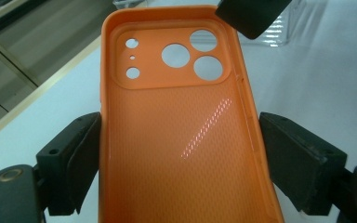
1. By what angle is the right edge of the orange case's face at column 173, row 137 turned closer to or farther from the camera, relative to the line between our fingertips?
0°
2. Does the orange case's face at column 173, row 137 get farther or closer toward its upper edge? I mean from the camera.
farther
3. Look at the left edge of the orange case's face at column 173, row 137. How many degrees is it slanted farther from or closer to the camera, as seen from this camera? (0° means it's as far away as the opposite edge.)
closer by 4°
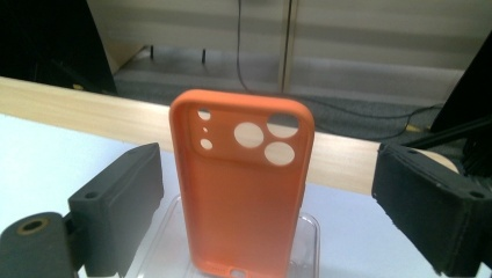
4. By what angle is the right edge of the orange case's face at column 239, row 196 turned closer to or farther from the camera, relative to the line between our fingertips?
closer by 11°
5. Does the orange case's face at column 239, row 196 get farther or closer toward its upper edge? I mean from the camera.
closer
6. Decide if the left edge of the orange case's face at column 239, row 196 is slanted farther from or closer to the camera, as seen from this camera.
farther
